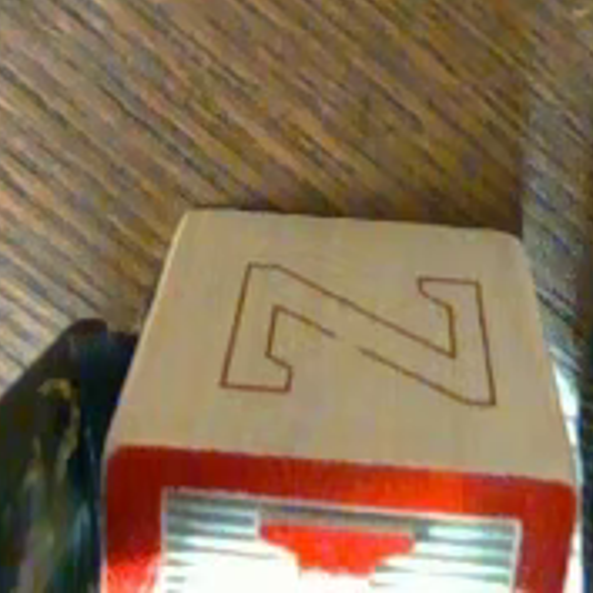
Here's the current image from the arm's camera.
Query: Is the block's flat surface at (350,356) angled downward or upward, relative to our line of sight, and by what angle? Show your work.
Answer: Normal (right, down, forward): x=0.06, y=-0.81, z=-0.58
Result: 52° upward
